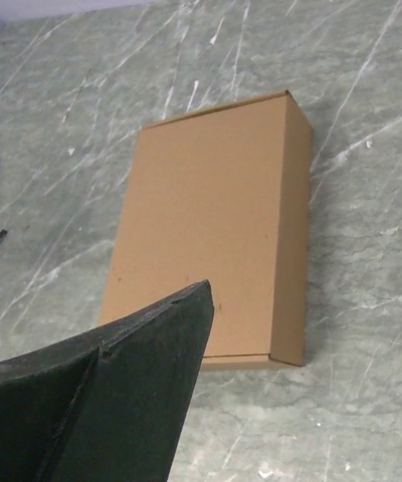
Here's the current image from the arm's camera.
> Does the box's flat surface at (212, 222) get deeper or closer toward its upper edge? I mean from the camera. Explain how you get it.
Normal (right, down, forward): x=-0.58, y=-0.35, z=-0.73
Result: Deeper.
